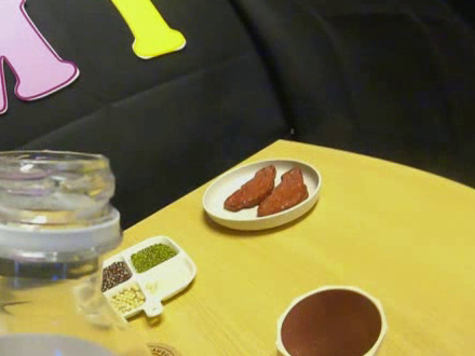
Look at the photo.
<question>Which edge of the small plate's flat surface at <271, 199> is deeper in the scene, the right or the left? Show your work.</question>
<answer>Normal (right, down, forward): x=-0.28, y=-0.87, z=-0.40
Result: Left.</answer>
